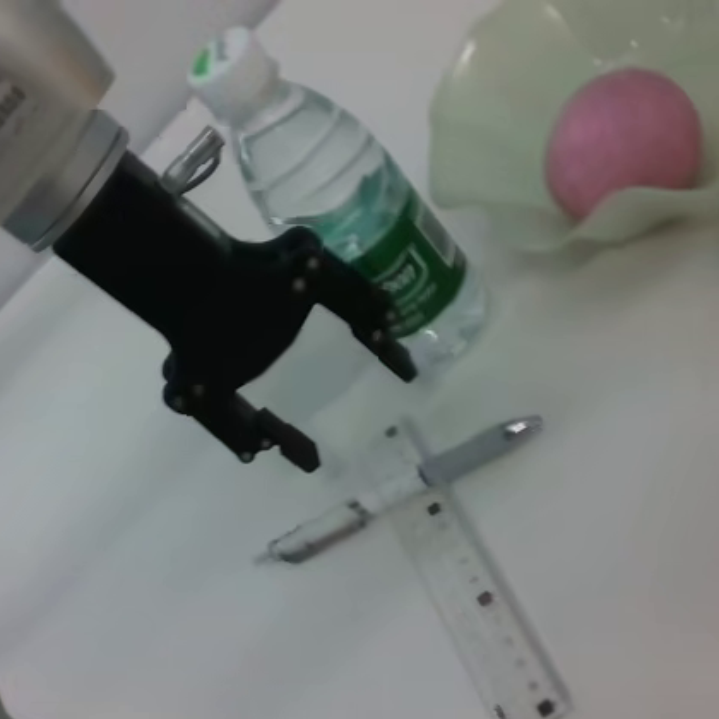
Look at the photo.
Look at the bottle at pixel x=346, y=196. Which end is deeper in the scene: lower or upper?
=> Lower.
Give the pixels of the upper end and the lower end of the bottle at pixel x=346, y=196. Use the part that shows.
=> x=206, y=47 and x=480, y=336
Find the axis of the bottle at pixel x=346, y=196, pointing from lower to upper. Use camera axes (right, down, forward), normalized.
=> (-0.65, -0.62, -0.44)
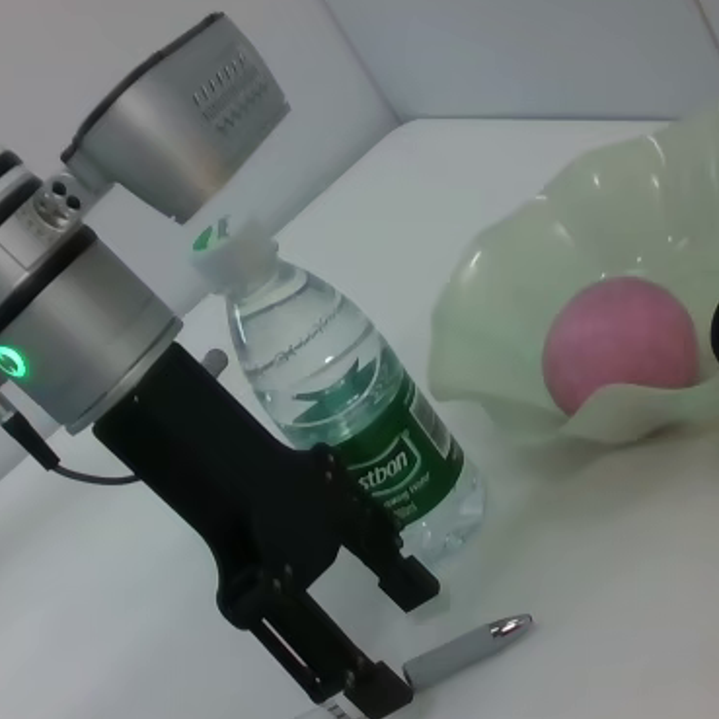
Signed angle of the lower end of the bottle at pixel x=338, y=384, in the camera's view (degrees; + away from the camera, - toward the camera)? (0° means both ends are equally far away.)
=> 17
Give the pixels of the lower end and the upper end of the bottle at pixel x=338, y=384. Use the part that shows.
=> x=470, y=538 and x=206, y=229
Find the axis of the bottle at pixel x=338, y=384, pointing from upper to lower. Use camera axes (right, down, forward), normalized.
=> (0.62, 0.74, 0.28)
